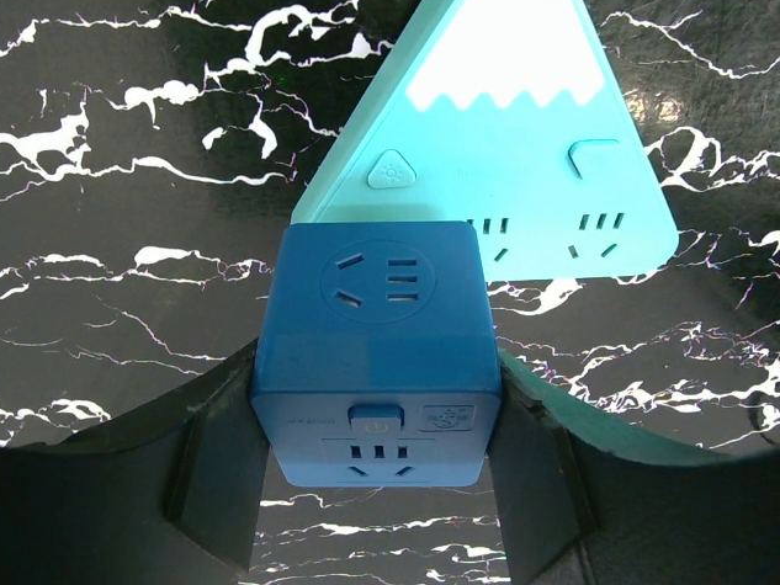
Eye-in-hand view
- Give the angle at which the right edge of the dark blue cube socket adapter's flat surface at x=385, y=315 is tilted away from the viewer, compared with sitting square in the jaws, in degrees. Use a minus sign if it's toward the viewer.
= -2
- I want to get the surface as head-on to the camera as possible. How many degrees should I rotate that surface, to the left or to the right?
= turn it right by 2 deg
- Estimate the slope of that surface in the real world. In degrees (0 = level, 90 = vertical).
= 72 deg
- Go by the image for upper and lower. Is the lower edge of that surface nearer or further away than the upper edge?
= nearer
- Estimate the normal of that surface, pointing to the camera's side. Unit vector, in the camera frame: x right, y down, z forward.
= [-0.02, -0.61, -0.79]
